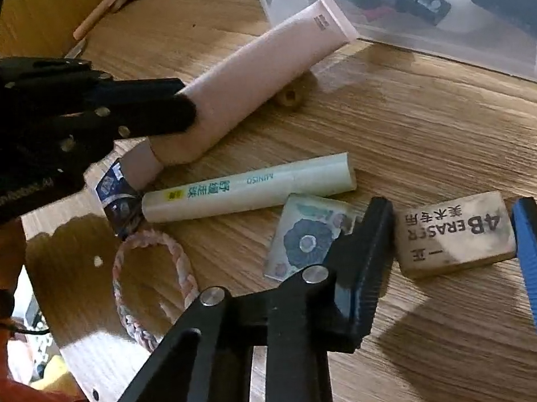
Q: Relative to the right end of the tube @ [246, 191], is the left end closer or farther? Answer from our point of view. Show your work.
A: Ends: left [142, 211]; right [352, 168]
Axis, right to left (right, down, forward): x=-0.91, y=0.19, z=0.36
Result: Farther.
